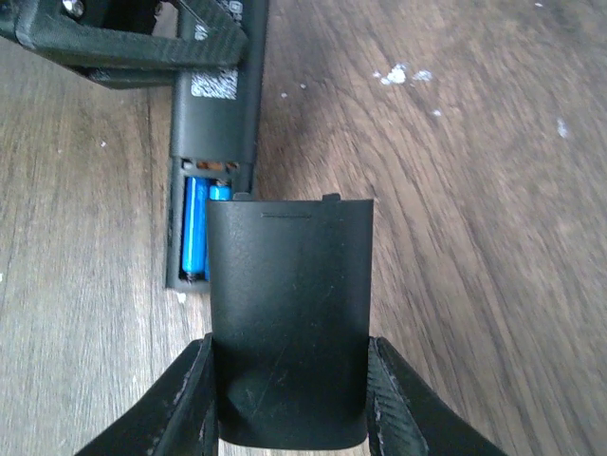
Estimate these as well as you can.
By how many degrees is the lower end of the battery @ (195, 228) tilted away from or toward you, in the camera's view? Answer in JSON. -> {"direction": "away", "degrees": 1}
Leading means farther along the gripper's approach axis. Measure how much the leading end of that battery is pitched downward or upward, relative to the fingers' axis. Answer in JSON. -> {"direction": "up", "degrees": 66}
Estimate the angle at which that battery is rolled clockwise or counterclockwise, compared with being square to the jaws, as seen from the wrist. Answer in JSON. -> {"direction": "CW", "degrees": 1}
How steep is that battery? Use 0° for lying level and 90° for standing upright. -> 20 degrees
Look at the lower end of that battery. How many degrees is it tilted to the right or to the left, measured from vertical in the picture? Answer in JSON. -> {"direction": "left", "degrees": 1}
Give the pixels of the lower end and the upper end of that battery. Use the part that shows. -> (194, 279) and (196, 176)
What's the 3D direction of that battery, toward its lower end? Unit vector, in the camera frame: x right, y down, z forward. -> (-0.02, 1.00, 0.02)
